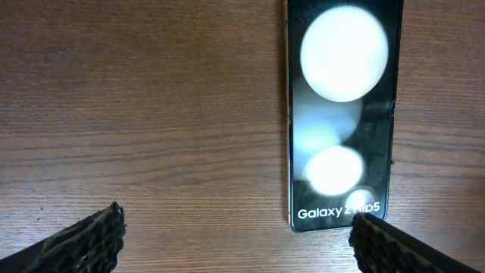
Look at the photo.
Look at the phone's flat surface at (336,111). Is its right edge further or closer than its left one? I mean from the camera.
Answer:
Further.
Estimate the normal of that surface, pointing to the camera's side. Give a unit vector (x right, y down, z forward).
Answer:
[0.10, 0.19, -0.98]
